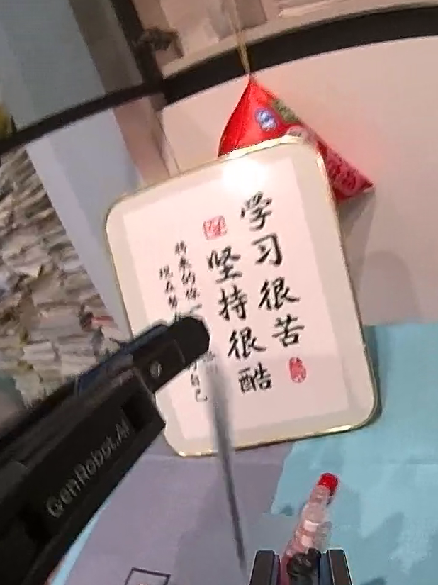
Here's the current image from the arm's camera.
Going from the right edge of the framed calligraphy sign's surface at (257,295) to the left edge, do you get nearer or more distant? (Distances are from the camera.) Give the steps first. Normal (right, down, forward): x=-0.32, y=0.04, z=-0.95
Result: More distant.
